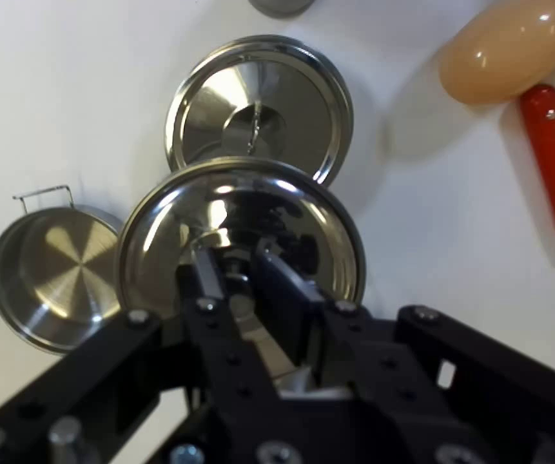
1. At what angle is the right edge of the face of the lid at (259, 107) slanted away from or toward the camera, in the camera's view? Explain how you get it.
Normal (right, down, forward): [0.08, 0.22, -0.97]
Result: Away by 3 deg.
